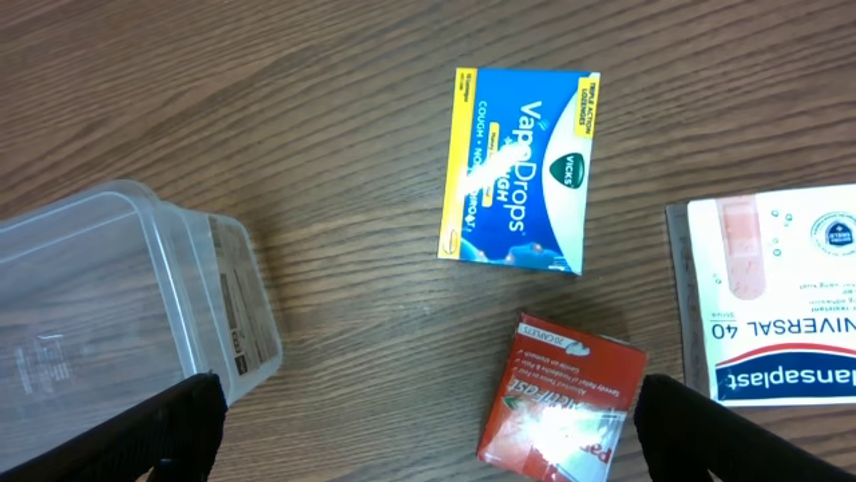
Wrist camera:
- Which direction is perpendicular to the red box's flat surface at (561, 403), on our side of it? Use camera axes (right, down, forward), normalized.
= x=-0.16, y=-0.01, z=-0.99
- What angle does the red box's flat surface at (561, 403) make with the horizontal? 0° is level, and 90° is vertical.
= 0 degrees
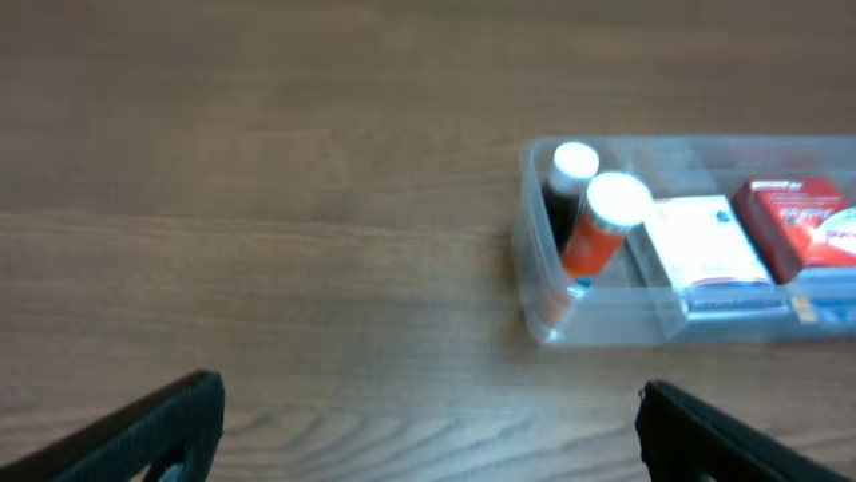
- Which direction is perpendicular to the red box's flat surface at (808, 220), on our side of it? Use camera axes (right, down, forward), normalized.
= x=0.01, y=-0.60, z=-0.80
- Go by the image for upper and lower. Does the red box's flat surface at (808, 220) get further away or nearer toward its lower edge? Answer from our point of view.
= nearer
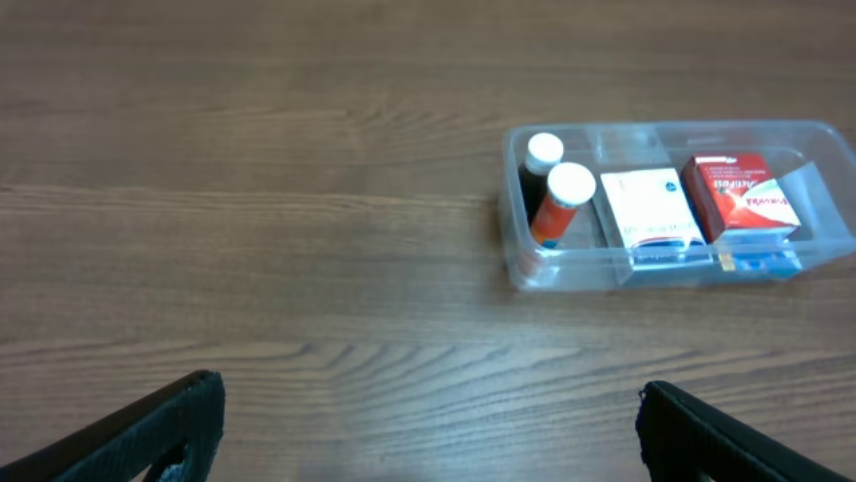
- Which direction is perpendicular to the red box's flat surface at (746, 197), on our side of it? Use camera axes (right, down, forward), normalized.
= x=-0.01, y=-0.50, z=-0.87
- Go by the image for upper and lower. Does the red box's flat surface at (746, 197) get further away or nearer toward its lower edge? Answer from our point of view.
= nearer
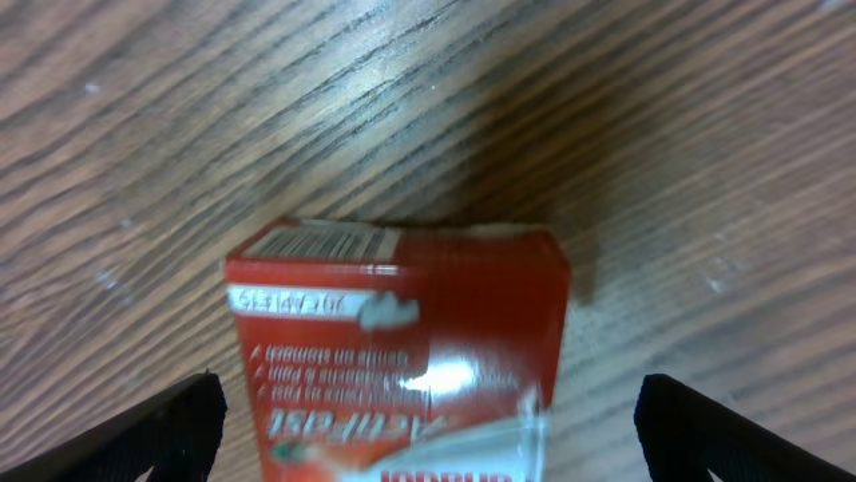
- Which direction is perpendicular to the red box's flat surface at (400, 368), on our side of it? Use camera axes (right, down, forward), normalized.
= x=-0.06, y=0.35, z=-0.94
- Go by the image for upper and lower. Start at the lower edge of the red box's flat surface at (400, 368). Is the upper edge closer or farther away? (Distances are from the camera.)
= closer
